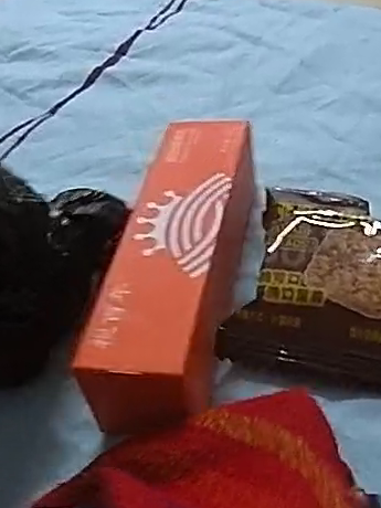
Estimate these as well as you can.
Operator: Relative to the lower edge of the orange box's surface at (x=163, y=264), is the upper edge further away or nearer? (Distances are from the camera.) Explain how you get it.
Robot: Normal (right, down, forward): [-0.14, -0.73, -0.67]
Result: further away
